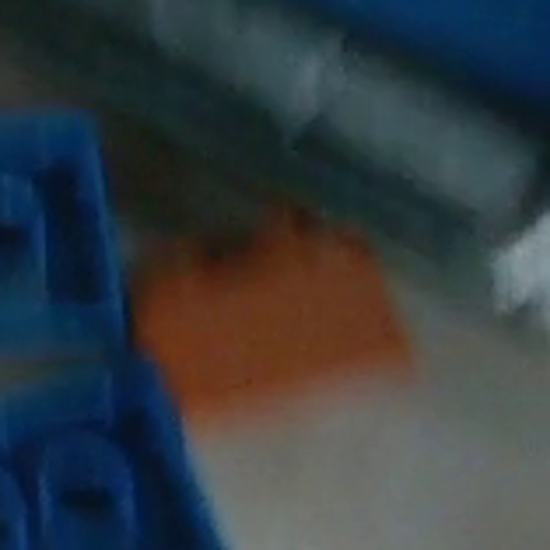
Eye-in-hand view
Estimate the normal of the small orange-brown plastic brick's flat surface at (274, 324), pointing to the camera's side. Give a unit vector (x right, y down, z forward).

(0.34, -0.15, -0.93)

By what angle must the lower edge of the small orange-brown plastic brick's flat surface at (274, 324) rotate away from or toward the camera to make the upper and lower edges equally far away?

turn it away from the camera by 7°

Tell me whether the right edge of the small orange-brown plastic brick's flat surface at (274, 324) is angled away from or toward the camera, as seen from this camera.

away from the camera

